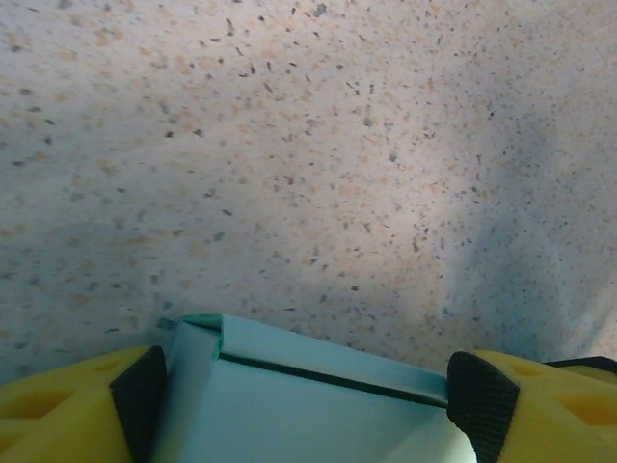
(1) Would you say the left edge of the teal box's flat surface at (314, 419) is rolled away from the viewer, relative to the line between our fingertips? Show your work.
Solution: Normal (right, down, forward): (0.46, 0.04, -0.89)
Line between the fingertips: (1.00, 0.00, -0.02)
Result: No
